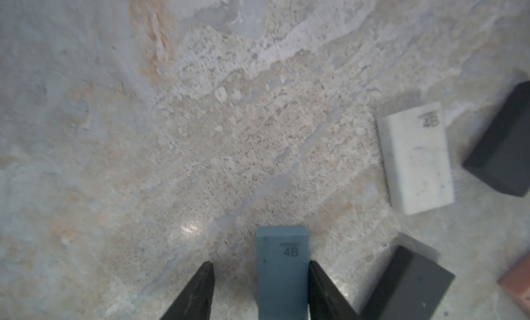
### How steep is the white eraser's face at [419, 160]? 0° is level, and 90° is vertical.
2 degrees

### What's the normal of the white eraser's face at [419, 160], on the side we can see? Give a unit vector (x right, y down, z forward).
[-0.01, 0.08, -1.00]

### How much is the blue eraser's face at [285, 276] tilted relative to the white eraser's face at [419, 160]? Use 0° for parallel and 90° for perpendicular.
4 degrees

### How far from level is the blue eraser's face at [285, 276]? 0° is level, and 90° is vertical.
5 degrees

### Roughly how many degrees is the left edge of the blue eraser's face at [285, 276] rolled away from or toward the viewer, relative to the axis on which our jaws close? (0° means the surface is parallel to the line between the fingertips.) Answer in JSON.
{"direction": "away", "degrees": 3}

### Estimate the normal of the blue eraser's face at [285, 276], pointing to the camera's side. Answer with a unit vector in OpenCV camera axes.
[-0.04, 0.01, -1.00]

